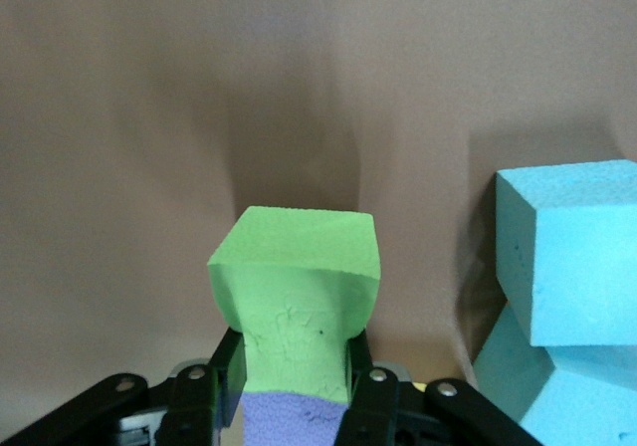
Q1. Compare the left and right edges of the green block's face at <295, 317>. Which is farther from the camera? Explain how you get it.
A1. Normal (right, down, forward): (-0.08, 0.38, -0.92)
Result: The left edge.

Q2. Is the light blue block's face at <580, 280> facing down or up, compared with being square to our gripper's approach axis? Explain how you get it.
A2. Normal (right, down, forward): (-0.17, 0.37, -0.91)
Fingers: (0.01, -0.12, 0.99)
Result: Down.

